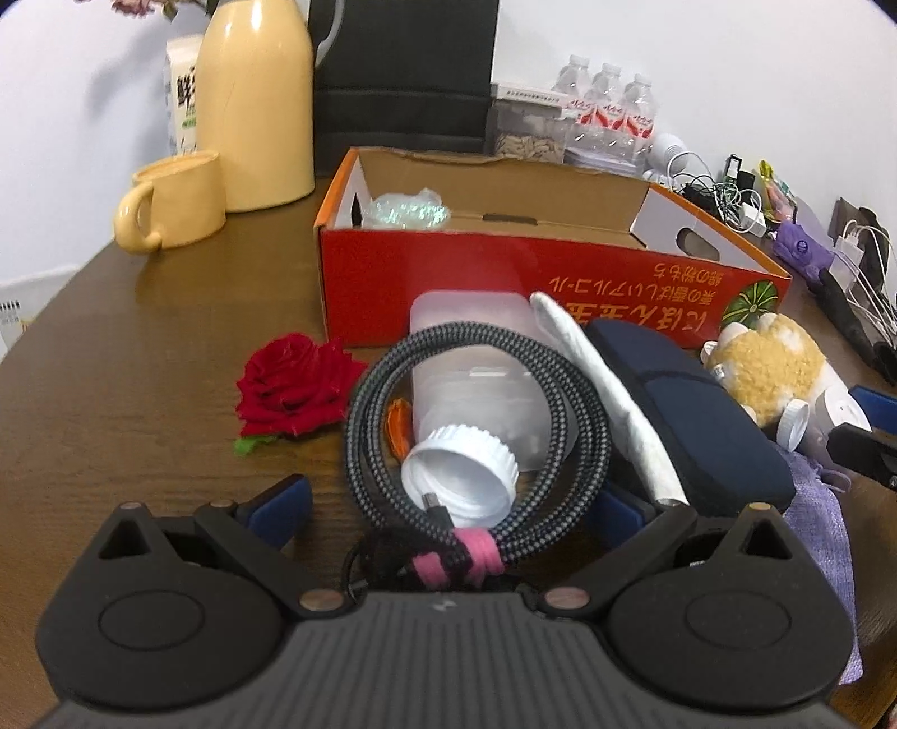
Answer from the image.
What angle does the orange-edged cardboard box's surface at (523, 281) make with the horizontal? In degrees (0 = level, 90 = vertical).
87°
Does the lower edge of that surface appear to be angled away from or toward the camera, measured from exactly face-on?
away
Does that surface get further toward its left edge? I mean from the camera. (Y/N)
N
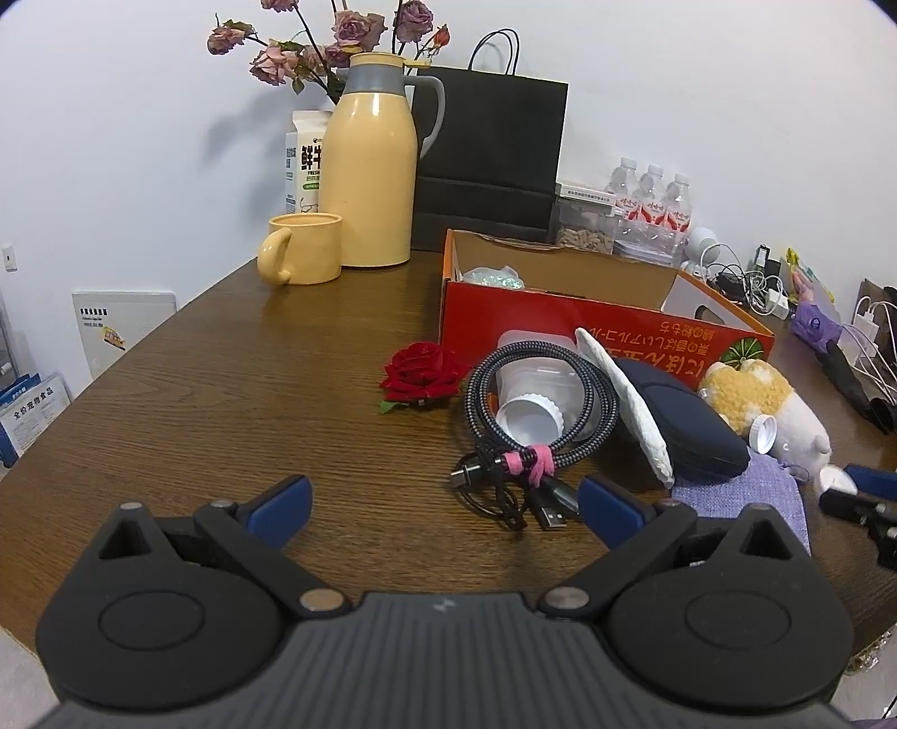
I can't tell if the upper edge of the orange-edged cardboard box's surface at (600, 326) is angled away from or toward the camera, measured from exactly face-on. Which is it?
toward
